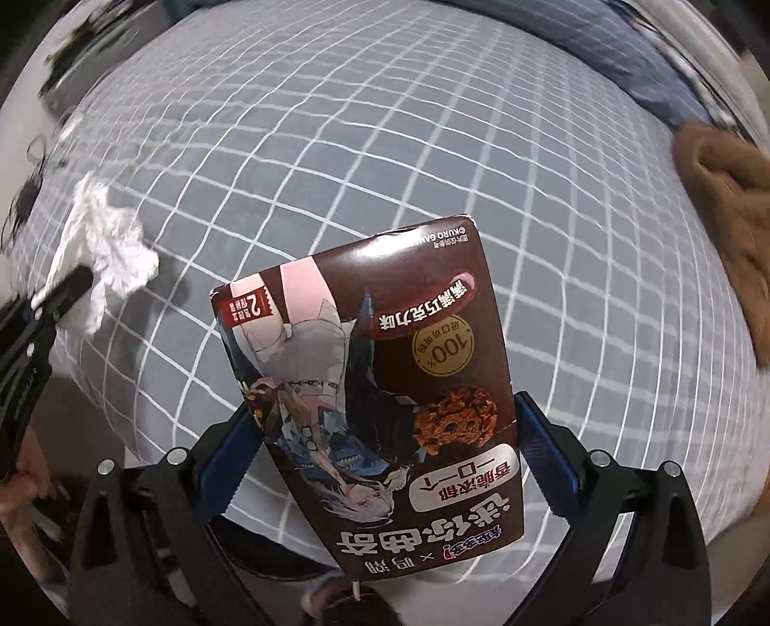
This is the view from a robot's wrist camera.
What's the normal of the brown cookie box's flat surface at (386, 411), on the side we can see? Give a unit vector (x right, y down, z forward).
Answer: [0.02, 0.08, -1.00]
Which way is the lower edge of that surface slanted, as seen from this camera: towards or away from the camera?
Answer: away from the camera
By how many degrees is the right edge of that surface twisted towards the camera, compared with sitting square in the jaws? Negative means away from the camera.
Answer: -2
